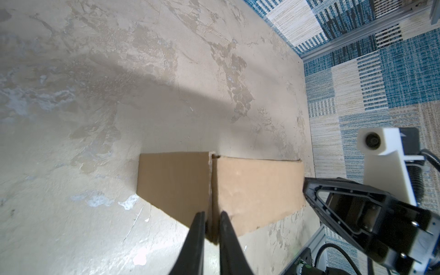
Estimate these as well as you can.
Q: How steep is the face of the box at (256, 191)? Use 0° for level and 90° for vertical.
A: 3 deg
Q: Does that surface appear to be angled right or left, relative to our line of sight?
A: right
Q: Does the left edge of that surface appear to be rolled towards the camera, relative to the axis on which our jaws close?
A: yes
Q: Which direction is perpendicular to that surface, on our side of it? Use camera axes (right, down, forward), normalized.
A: (0.72, -0.07, -0.69)
